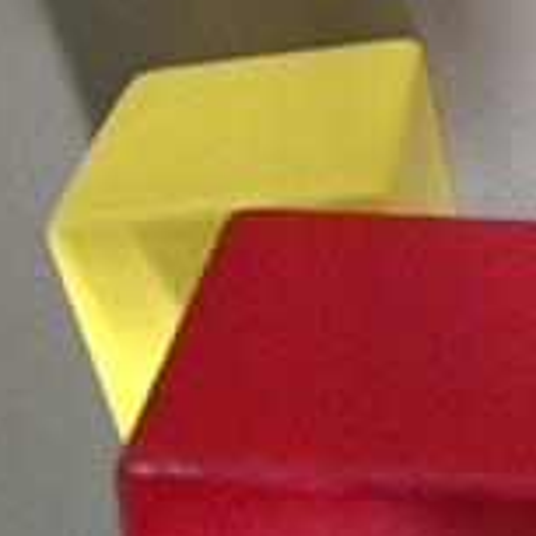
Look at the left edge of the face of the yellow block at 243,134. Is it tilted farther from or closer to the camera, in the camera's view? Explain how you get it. Normal (right, down, forward): x=-0.20, y=-0.84, z=-0.51
Result: farther from the camera
